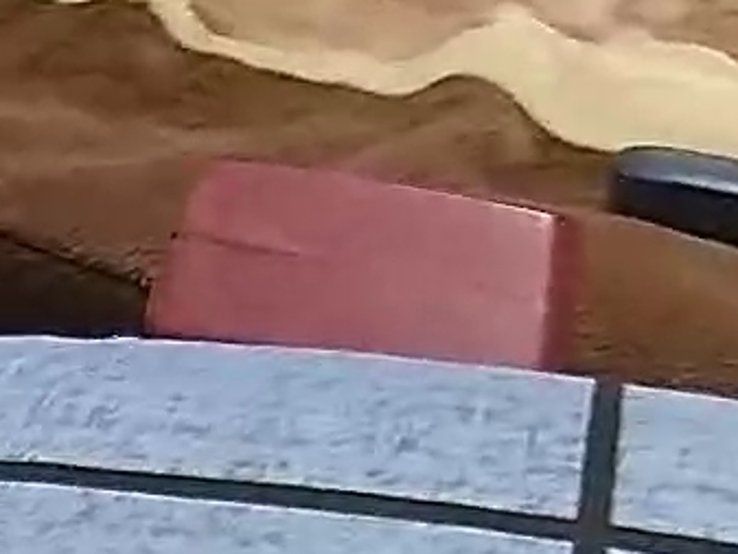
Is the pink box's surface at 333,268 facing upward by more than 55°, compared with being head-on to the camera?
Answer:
No.
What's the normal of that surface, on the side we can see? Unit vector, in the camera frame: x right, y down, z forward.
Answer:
x=0.05, y=-0.72, z=-0.69
